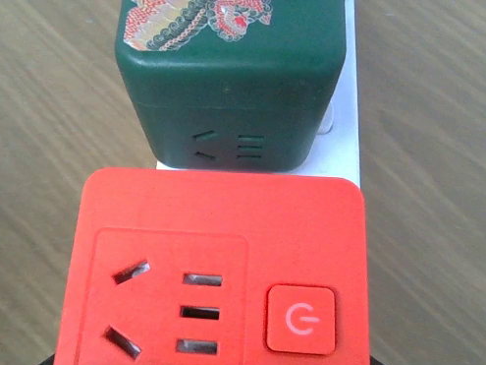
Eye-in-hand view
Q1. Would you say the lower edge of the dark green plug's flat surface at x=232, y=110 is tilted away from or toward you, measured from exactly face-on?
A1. Away

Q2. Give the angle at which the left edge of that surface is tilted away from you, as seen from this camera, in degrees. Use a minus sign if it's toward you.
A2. 6

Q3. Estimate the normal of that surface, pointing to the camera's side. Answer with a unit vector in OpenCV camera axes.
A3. (-0.06, 0.92, -0.38)

